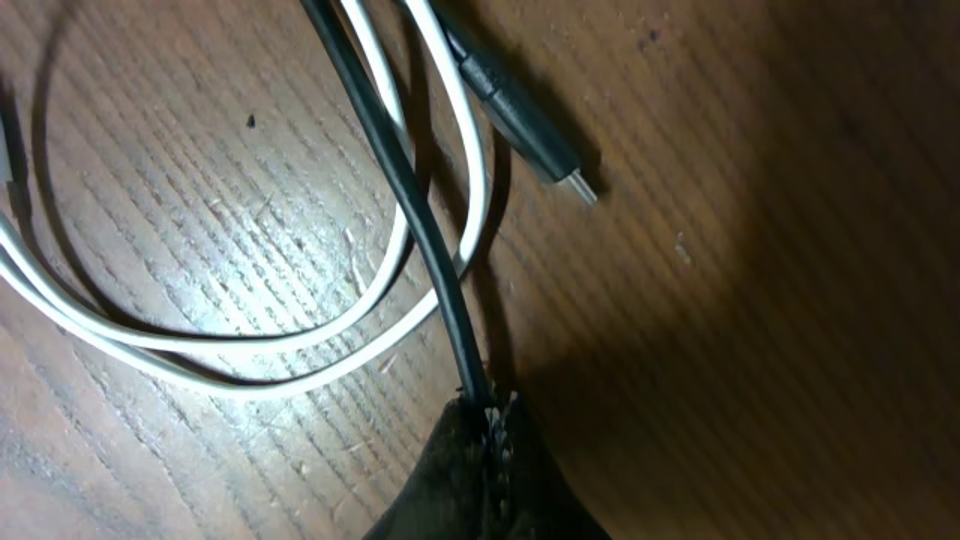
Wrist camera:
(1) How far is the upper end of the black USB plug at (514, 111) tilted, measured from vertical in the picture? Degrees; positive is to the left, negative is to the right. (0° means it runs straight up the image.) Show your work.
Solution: Ends: upper (431, 9); lower (590, 205)
Result: 39
